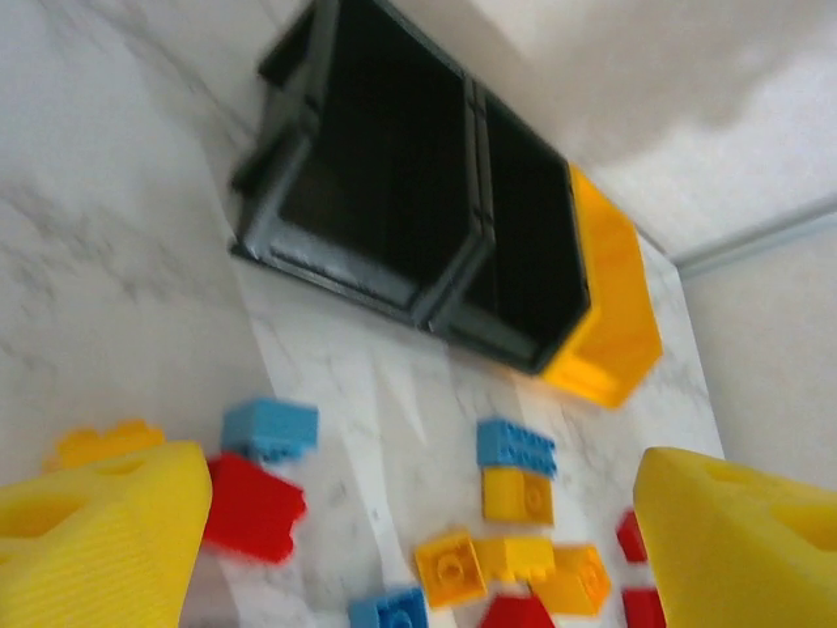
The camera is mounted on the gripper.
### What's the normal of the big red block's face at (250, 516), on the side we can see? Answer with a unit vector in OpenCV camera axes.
[0.69, -0.33, -0.65]

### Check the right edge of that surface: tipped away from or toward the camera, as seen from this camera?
Away

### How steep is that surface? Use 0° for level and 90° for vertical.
0 degrees

